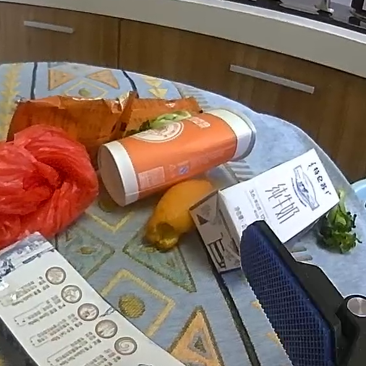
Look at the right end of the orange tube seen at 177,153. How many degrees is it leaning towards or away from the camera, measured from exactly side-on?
20° away
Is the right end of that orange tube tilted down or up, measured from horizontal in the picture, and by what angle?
23° up
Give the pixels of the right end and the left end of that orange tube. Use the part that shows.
252,120 and 102,184
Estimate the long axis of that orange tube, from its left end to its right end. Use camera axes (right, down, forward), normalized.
(0.87, -0.38, 0.31)
